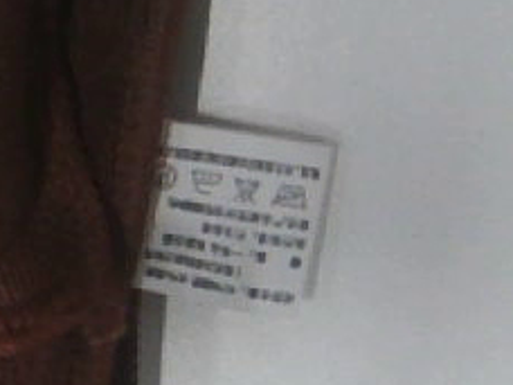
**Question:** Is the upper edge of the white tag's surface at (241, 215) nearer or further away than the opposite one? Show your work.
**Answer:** Normal (right, down, forward): x=-0.25, y=0.21, z=-0.94
Result: Nearer.

